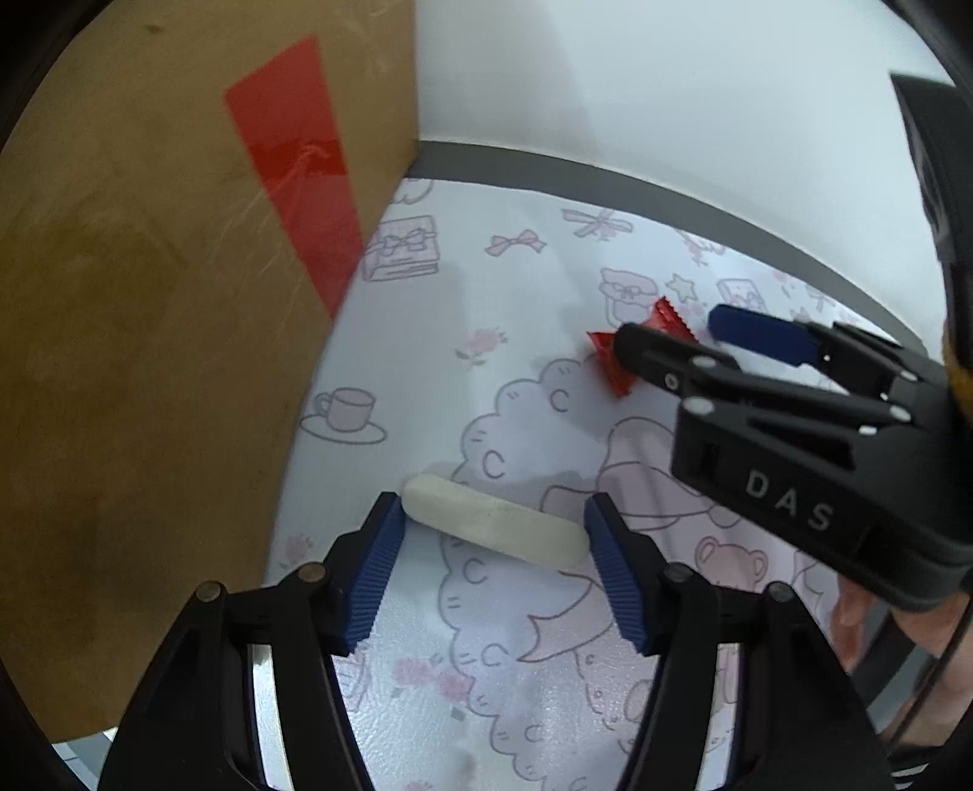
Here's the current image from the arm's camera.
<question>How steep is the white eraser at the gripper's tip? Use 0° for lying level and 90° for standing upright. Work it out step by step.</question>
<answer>Ends: right (587,557); left (403,488)
Axis, left to right (right, down, forward): x=0.93, y=0.32, z=-0.17
Up: x=0.06, y=-0.36, z=-0.93
Result: 5 deg</answer>
